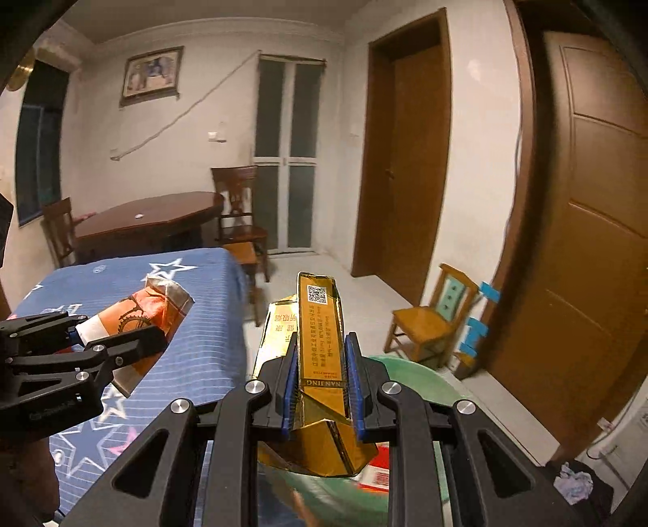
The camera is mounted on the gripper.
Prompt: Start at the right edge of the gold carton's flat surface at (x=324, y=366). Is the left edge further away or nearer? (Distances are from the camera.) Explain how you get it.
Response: Normal (right, down, forward): [0.20, -0.75, -0.63]
Result: Nearer.

